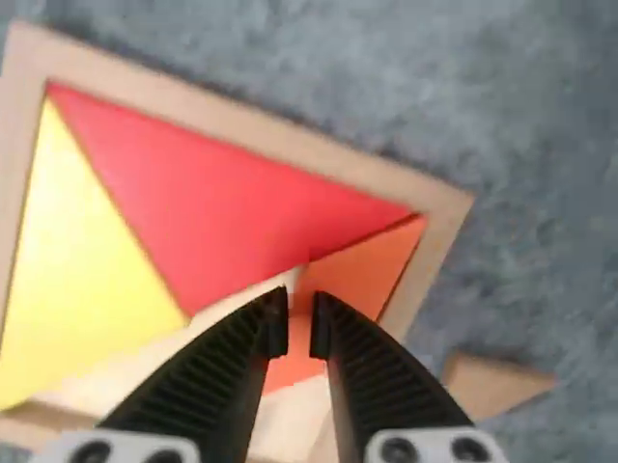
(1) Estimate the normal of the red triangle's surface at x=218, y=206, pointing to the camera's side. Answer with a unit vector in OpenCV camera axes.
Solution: x=0.01, y=0.33, z=-0.95
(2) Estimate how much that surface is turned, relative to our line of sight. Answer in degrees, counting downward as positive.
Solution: 16
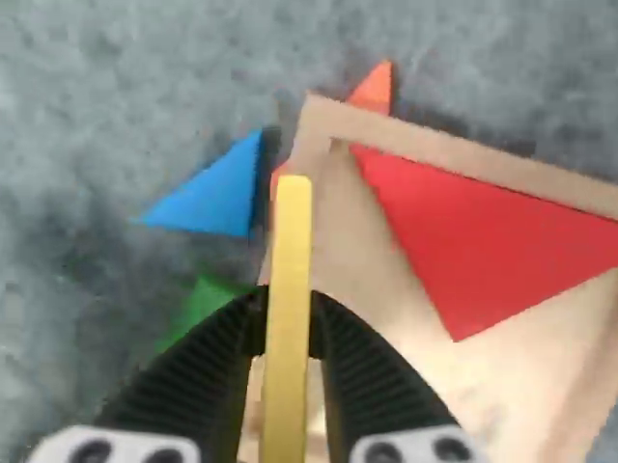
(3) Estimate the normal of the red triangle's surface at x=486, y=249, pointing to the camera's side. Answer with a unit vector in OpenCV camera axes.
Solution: x=-0.17, y=0.22, z=-0.96
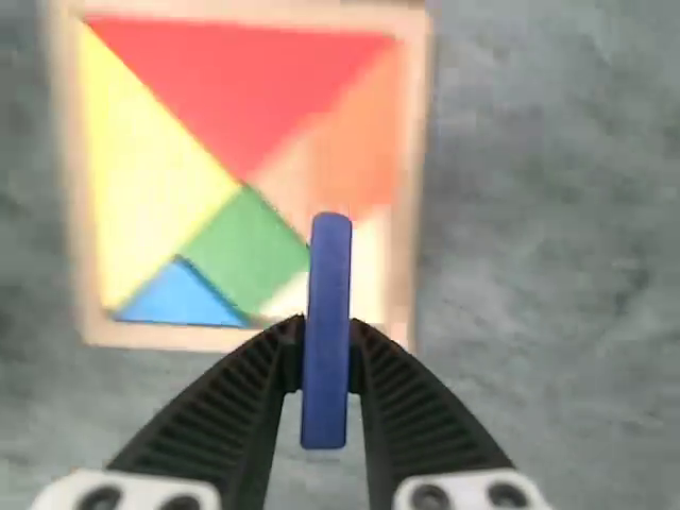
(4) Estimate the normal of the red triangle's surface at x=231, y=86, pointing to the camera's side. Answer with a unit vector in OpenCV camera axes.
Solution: x=-0.03, y=0.23, z=-0.97
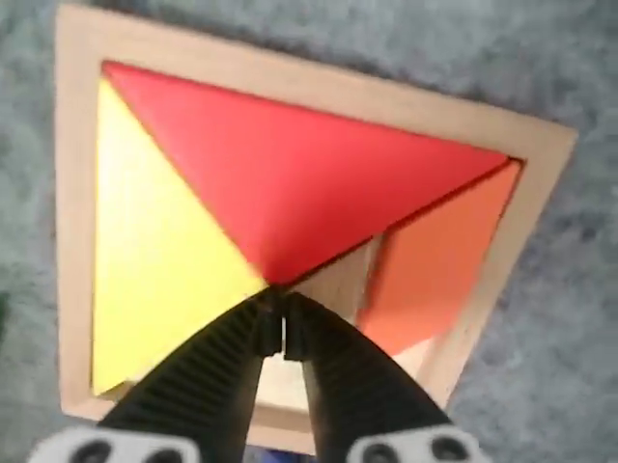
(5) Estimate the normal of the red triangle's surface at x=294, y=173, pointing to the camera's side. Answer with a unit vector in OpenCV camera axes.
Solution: x=-0.03, y=0.42, z=-0.91
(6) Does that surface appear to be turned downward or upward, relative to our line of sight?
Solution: down
